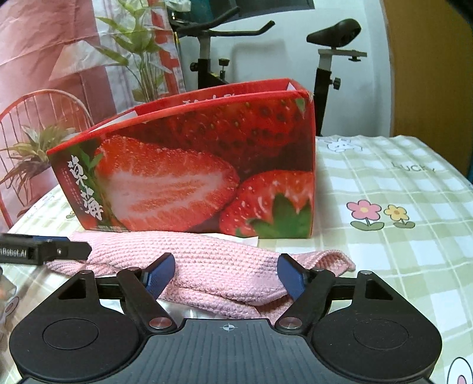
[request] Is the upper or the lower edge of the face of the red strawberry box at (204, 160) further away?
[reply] The lower edge
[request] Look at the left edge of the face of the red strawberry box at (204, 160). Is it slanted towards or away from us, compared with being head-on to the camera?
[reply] Away from us
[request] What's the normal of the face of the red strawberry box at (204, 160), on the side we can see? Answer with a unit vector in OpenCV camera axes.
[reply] x=-0.19, y=0.53, z=-0.83
